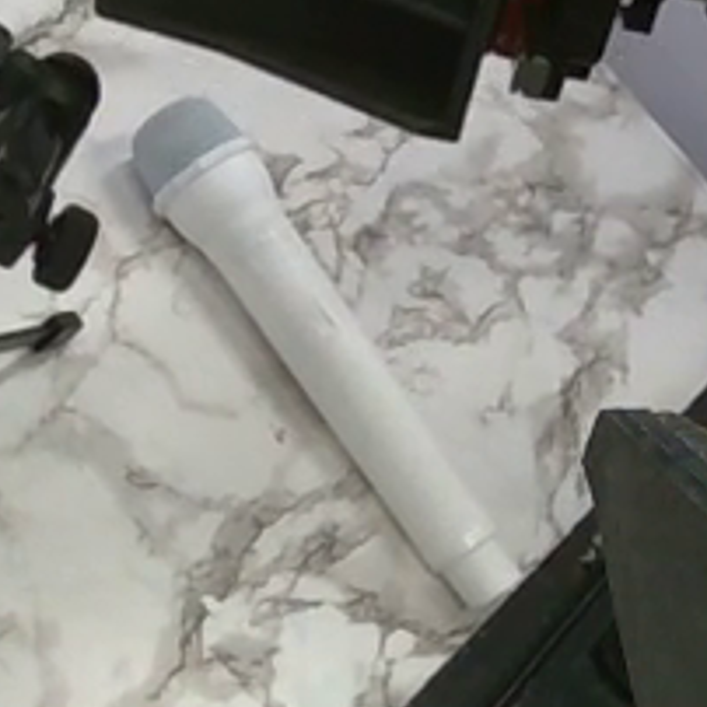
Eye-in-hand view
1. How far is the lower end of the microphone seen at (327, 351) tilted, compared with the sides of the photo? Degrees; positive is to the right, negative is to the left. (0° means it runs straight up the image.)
34
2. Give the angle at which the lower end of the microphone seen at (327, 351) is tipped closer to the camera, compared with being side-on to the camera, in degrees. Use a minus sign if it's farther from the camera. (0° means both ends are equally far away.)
2
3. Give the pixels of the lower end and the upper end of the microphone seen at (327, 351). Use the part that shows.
(496, 600) and (163, 108)
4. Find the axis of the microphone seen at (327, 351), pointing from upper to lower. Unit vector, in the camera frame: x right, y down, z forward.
x=0.56, y=0.83, z=-0.02
